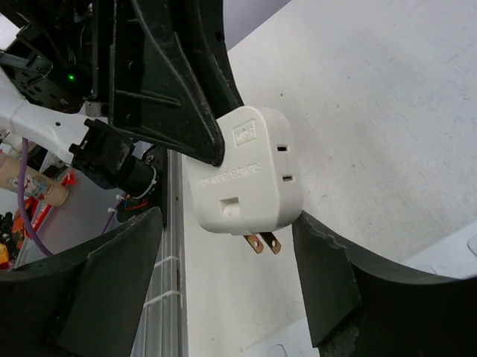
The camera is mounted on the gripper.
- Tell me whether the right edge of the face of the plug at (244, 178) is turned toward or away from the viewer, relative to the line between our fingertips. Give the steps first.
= Normal (right, down, forward): (-0.72, 0.10, -0.69)
Line between the fingertips: (1.00, 0.01, 0.00)
Result: Toward
